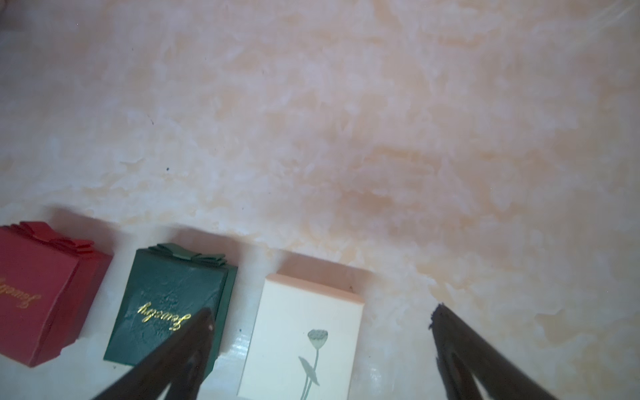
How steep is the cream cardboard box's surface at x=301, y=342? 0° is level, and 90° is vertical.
2°
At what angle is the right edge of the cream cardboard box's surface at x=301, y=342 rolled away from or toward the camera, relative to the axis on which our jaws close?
2° away
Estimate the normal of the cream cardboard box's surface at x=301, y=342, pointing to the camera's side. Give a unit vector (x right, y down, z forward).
x=0.03, y=-0.16, z=-0.99
